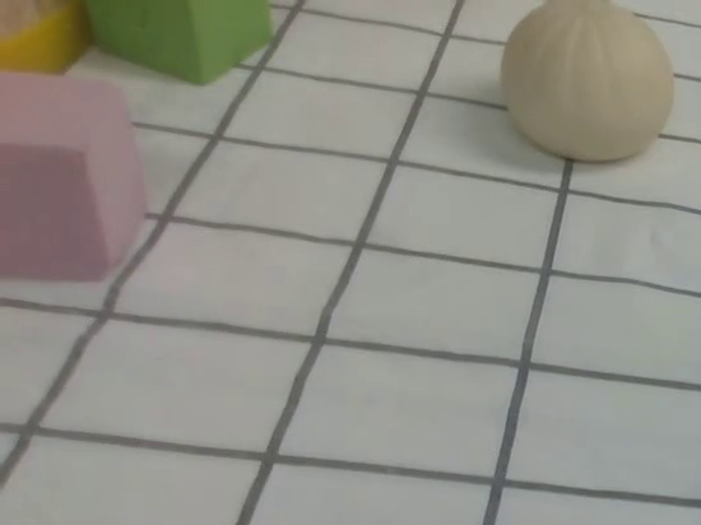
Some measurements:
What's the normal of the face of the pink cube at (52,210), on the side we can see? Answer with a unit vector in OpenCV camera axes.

x=-0.07, y=0.59, z=-0.80

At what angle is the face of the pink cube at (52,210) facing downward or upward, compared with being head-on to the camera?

down by 36°

